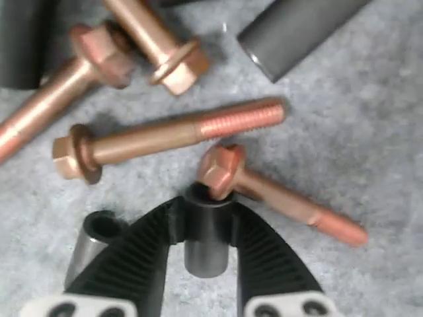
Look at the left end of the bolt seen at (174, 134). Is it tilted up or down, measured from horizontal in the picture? down
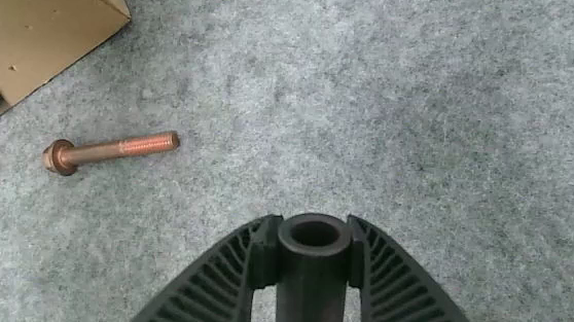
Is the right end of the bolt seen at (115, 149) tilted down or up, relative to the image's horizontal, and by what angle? up by 9 deg
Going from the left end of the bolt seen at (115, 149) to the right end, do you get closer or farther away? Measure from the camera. closer
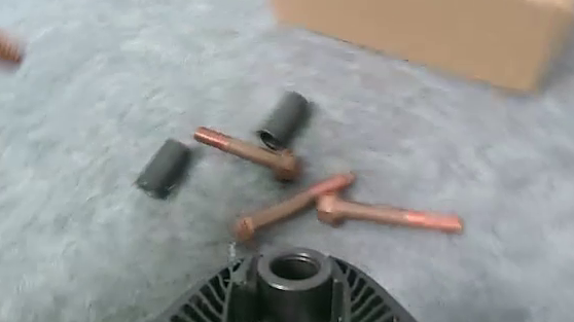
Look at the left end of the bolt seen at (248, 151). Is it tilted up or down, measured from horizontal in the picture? up
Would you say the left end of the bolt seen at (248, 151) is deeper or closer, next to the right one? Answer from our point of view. deeper
